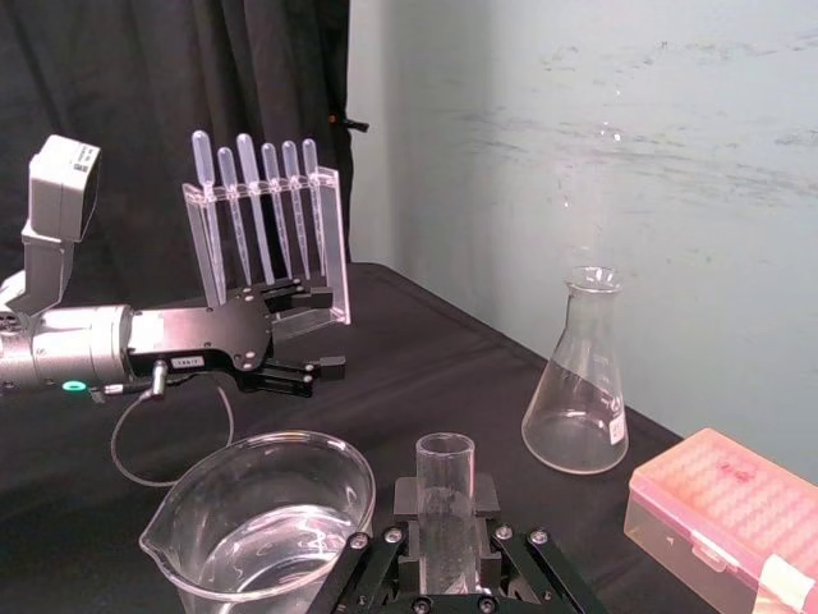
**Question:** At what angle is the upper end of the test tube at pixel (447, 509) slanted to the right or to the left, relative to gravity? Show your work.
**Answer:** Ends: upper (447, 433); lower (447, 594)
Axis, lower to upper (right, down, forward): [0.01, -1.00, 0.07]
Up: [-0.05, -0.91, -0.41]
Result: 2 degrees right

